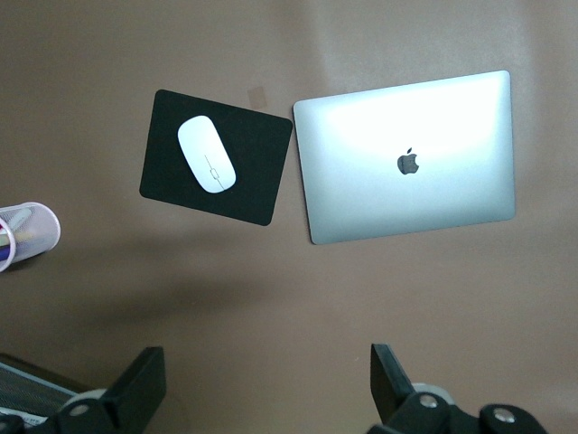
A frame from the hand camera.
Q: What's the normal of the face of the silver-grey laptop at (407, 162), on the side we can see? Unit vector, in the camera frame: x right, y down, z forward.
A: (-0.05, 0.17, -0.98)
